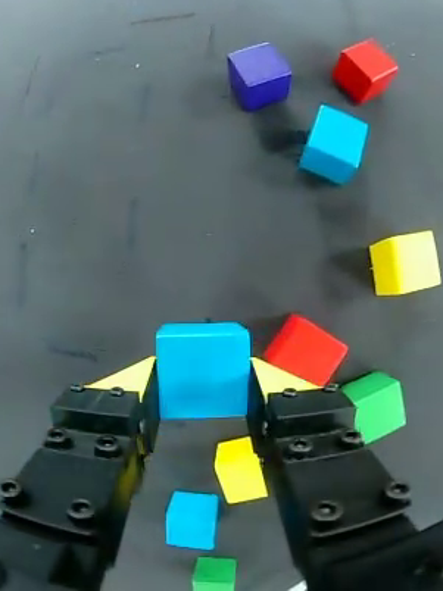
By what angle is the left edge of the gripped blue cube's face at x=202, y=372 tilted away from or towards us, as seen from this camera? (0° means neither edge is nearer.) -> 1 degree towards.
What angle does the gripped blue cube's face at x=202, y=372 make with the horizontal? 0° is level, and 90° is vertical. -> 10 degrees.
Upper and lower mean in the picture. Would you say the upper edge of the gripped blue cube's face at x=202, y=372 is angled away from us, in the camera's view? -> No.
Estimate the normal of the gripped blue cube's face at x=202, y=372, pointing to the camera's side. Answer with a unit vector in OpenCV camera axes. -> [0.08, 0.13, -0.99]
